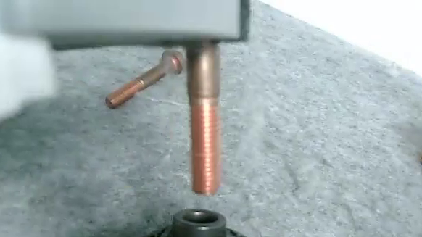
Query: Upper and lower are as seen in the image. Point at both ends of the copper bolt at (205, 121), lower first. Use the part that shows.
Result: (206, 194) and (203, 43)
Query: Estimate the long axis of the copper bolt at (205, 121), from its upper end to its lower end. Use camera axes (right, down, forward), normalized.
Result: (0.02, 0.99, 0.13)
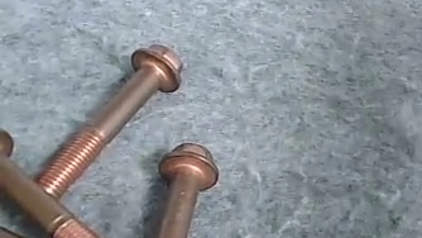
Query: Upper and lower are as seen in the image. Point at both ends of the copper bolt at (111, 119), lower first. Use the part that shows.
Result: (44, 191) and (173, 51)
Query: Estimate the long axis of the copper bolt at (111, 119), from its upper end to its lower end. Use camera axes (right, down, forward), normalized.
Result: (-0.51, 0.68, -0.53)
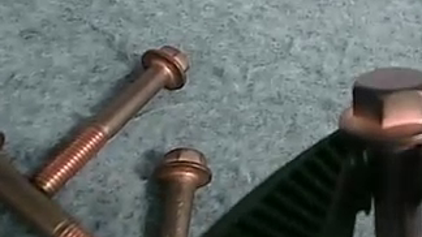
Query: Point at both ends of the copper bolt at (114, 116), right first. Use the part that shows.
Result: (182, 52) and (39, 188)
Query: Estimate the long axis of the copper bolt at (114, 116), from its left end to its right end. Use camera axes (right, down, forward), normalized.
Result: (0.54, -0.66, 0.53)
